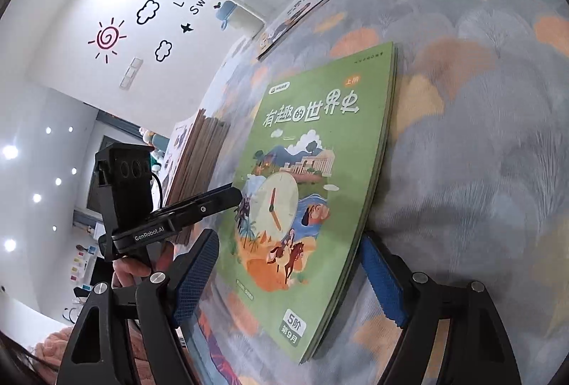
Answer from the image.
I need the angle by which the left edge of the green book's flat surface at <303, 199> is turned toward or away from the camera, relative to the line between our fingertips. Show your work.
Normal (right, down, forward): (-0.75, -0.28, -0.60)
Line between the fingertips: (1.00, 0.00, -0.01)
Result: 48 degrees away.
